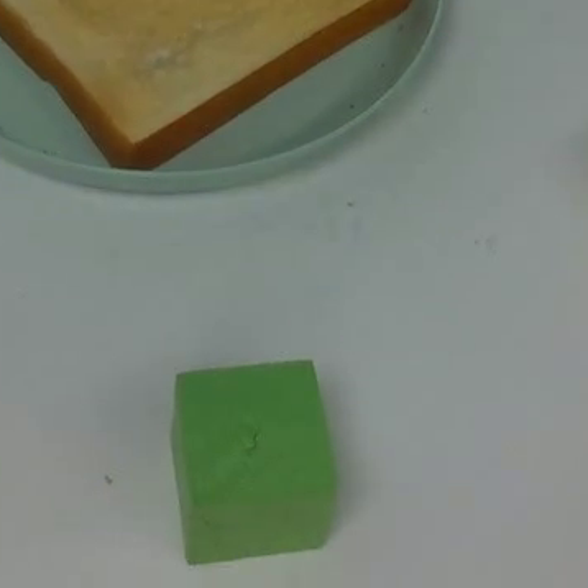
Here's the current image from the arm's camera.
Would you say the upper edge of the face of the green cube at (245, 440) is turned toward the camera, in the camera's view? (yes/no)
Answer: no
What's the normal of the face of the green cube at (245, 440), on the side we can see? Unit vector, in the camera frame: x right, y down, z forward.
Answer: (0.09, -0.54, -0.83)
